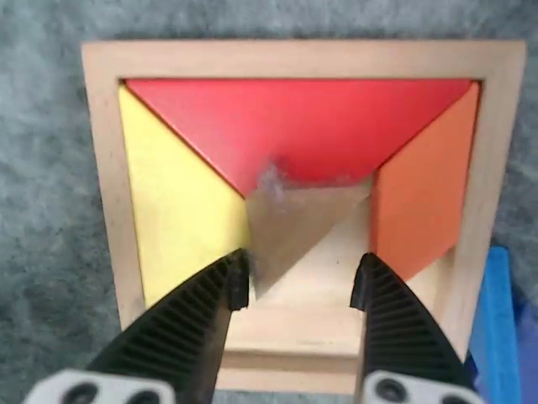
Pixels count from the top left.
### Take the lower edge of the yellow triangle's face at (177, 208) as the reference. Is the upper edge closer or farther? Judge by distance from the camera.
Closer.

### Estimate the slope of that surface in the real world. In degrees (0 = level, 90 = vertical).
3 degrees.

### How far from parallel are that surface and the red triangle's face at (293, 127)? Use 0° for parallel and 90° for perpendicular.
2 degrees.

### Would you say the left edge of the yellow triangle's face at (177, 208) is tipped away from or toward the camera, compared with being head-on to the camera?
Away from the camera.

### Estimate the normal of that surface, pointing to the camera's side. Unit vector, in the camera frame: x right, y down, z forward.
x=-0.11, y=0.30, z=-0.95

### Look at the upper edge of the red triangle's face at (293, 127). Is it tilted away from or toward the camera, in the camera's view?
Toward the camera.

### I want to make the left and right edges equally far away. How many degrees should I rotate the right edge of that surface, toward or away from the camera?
Turn it 3 degrees away from the camera.

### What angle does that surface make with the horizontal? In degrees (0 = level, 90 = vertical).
3 degrees.

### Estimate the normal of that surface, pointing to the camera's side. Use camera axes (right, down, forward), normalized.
x=-0.12, y=0.33, z=-0.94

